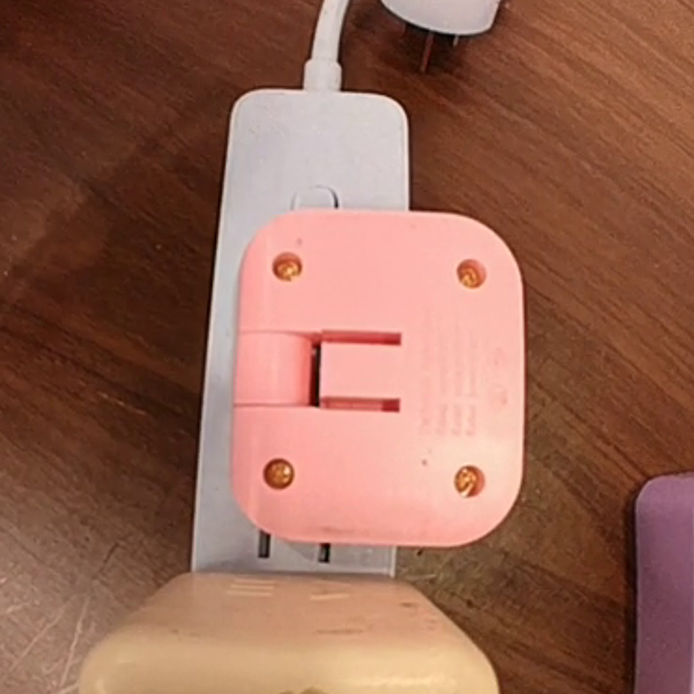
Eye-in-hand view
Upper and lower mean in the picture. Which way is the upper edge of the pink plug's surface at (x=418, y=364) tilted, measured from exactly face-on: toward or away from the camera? away from the camera
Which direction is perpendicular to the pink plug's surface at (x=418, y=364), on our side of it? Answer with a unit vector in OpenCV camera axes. x=0.02, y=-0.19, z=-0.98
